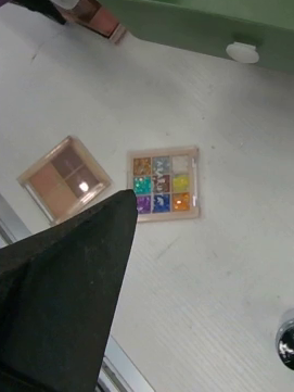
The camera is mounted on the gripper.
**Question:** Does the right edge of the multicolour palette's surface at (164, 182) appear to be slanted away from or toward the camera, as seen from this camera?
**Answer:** Toward

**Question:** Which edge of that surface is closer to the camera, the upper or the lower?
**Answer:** Lower

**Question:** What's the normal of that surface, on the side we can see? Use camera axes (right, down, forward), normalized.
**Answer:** x=-0.30, y=-0.18, z=-0.94

